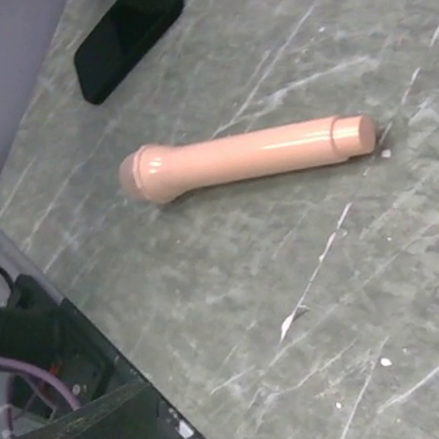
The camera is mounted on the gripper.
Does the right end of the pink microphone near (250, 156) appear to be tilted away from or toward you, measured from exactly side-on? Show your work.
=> Ends: right (376, 132); left (120, 181)
Axis, left to right (right, down, forward): [0.75, -0.11, -0.65]
Result: Toward me
